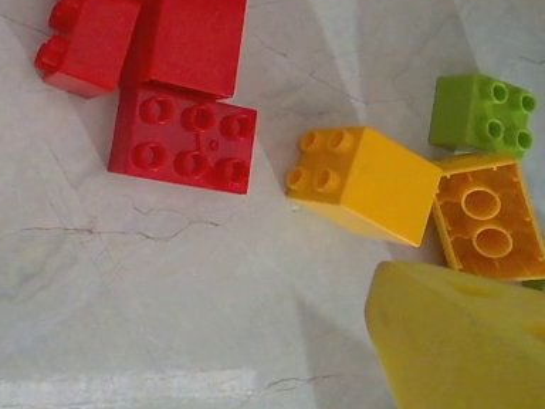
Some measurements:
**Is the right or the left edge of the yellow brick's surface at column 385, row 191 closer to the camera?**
Left

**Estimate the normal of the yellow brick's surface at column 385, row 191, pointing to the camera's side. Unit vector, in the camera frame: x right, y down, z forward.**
(0.54, 0.09, -0.83)

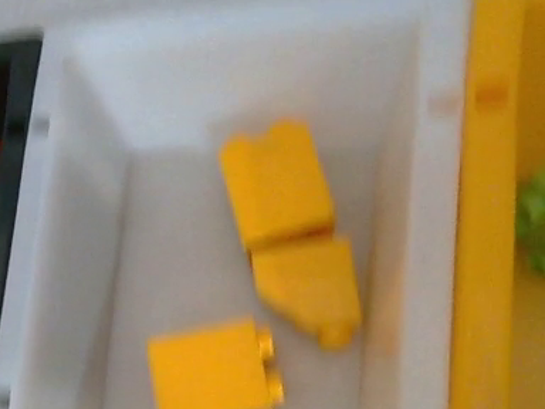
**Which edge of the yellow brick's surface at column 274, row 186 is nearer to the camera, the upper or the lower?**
Lower

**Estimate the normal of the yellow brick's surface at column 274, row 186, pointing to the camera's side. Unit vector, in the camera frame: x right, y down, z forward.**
(-0.07, -0.37, -0.93)

